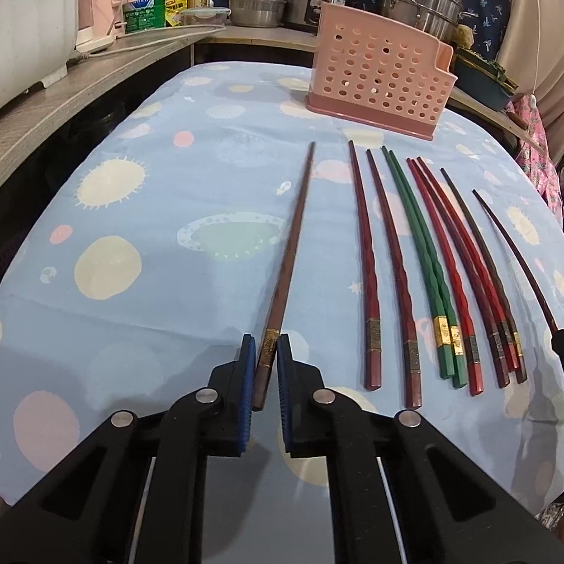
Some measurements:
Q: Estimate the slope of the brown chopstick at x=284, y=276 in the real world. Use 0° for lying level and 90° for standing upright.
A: 1°
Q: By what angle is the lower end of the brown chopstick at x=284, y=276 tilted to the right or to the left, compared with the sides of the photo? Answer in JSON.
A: {"direction": "left", "degrees": 13}
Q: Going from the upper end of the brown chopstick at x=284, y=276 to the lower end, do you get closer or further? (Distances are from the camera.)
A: Closer
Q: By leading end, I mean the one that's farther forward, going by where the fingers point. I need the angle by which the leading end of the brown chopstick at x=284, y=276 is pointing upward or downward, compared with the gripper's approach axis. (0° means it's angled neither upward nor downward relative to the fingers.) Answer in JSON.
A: {"direction": "up", "degrees": 39}
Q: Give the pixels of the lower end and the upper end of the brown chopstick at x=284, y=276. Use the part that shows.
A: x=253, y=410 and x=313, y=142
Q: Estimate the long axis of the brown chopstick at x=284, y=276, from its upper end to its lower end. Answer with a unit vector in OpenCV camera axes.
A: x=-0.19, y=0.82, z=-0.54
